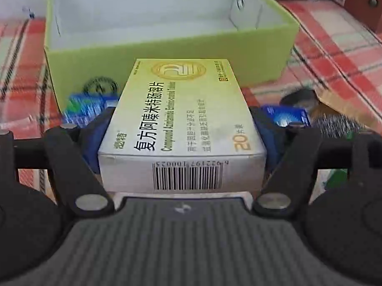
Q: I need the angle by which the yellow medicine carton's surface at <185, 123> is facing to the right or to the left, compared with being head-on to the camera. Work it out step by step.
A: Normal (right, down, forward): x=0.01, y=-0.80, z=-0.60
Result: 0 degrees.
